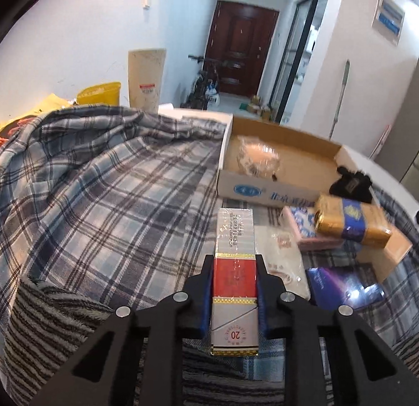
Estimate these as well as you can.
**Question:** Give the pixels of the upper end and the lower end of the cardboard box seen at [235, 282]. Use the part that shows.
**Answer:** [234, 208] and [236, 356]

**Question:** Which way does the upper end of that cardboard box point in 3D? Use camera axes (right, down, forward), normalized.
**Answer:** [0.07, -0.77, 0.64]

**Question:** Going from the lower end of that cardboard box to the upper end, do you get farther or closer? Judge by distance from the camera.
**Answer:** farther

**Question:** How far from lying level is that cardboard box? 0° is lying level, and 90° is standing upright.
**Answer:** 6 deg

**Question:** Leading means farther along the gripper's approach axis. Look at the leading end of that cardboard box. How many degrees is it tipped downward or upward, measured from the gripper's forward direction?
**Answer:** 37 deg upward

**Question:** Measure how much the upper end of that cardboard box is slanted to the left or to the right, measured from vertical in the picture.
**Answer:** 1 deg to the left

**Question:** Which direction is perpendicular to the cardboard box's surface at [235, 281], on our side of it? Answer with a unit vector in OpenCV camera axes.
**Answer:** [-0.05, -0.64, -0.76]

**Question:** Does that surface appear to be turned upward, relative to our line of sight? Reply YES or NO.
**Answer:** YES

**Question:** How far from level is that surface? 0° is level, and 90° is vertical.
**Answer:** 11 deg

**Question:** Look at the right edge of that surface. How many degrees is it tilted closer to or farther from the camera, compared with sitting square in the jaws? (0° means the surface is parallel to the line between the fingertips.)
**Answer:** 2 deg farther from the camera

